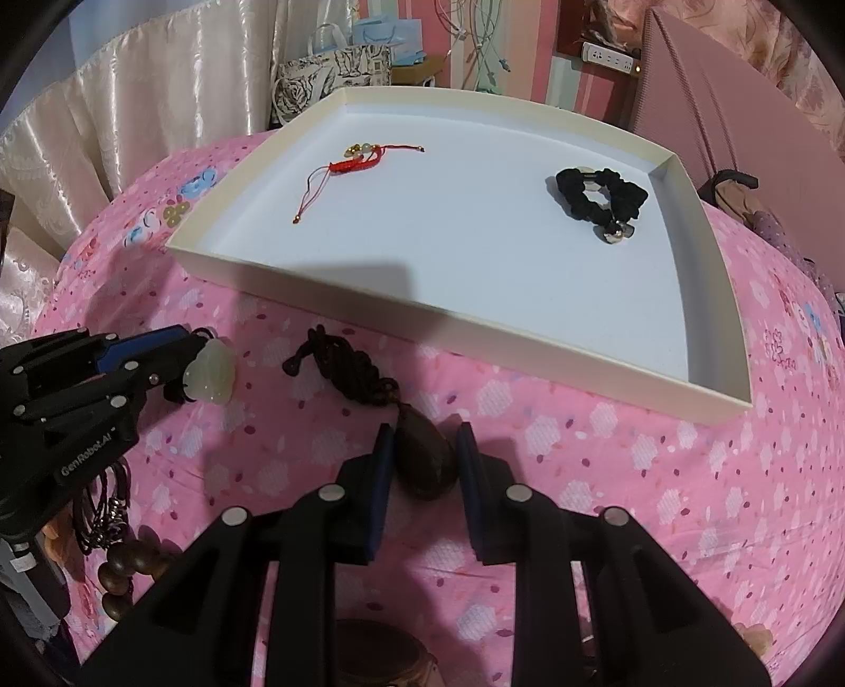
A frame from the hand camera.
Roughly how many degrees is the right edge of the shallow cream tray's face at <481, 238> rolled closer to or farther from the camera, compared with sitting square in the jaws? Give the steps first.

Normal (right, down, forward): (-0.04, -0.45, -0.89)
Line between the fingertips: (1.00, 0.00, 0.00)
Result: Closer by 2°

